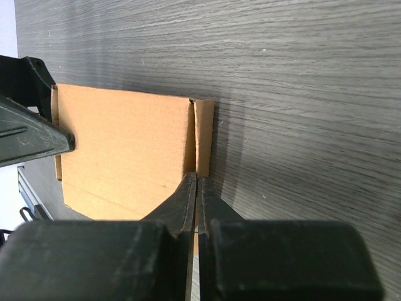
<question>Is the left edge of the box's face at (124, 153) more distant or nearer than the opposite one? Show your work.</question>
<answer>Normal (right, down, forward): [-0.51, 0.15, -0.85]
Result: more distant</answer>
